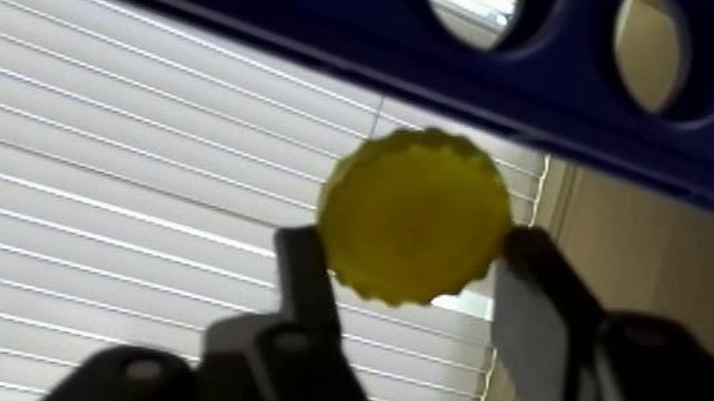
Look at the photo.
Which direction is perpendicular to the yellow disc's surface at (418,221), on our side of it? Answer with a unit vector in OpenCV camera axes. (0.11, 0.21, -0.97)
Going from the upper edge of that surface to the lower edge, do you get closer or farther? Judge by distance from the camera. farther
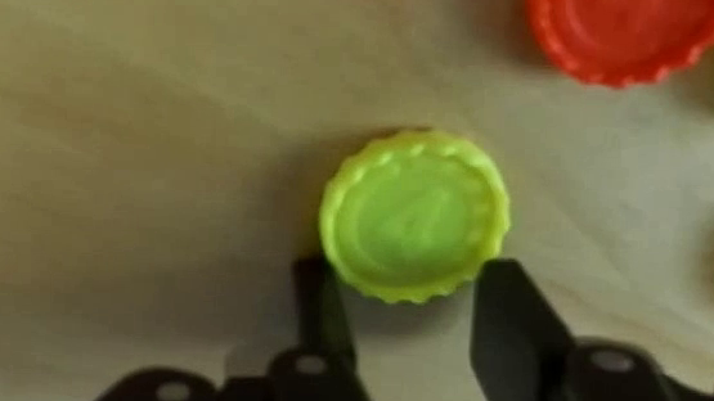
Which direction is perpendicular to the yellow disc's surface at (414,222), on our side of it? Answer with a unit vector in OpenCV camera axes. (0.17, 0.48, -0.86)
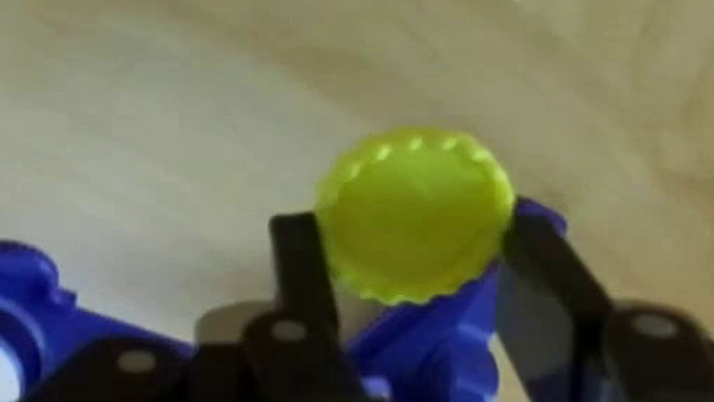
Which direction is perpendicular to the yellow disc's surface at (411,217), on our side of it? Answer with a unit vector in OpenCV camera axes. (0.18, 0.40, -0.90)
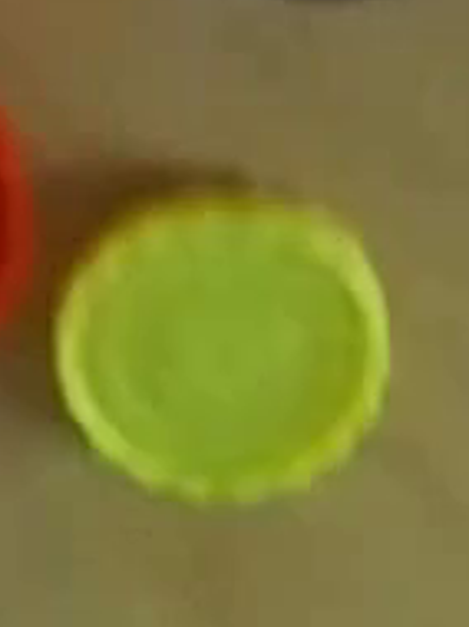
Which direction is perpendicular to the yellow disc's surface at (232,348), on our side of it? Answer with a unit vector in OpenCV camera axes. (0.07, 0.57, -0.82)
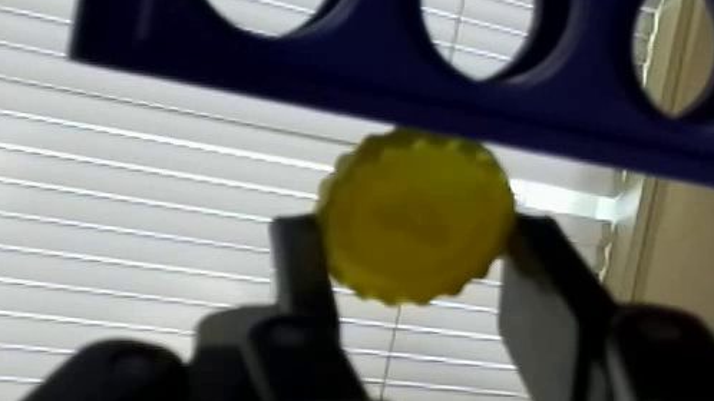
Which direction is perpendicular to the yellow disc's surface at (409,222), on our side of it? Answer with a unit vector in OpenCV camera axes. (0.17, 0.11, -0.98)
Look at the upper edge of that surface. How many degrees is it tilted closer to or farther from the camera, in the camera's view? closer by 8°
